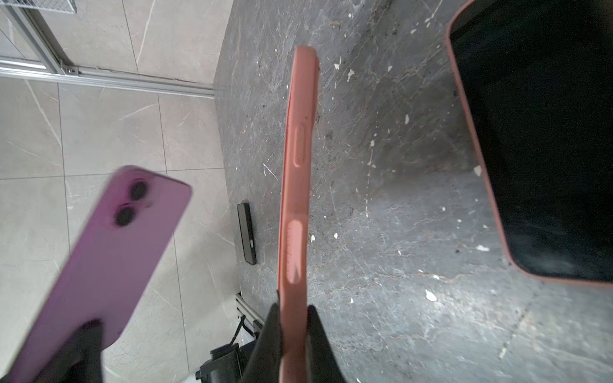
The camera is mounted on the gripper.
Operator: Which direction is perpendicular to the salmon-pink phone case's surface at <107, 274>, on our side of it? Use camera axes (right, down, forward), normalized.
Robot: x=0.86, y=0.39, z=-0.32
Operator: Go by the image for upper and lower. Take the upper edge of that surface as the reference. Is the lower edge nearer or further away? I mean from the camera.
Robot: Further away
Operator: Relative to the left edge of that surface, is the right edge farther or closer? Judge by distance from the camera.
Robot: Farther
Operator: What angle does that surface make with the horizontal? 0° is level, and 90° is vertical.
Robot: 60 degrees
